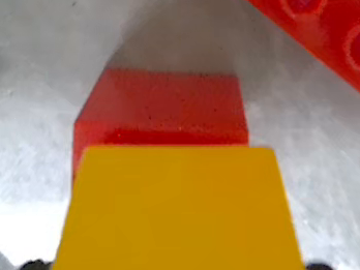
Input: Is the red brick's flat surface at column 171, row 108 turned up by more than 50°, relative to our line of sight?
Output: yes
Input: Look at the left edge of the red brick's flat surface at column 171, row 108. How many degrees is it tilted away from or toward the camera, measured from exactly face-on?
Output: toward the camera by 6°
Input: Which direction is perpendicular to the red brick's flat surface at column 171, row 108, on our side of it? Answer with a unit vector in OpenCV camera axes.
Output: [0.04, -0.92, -0.39]
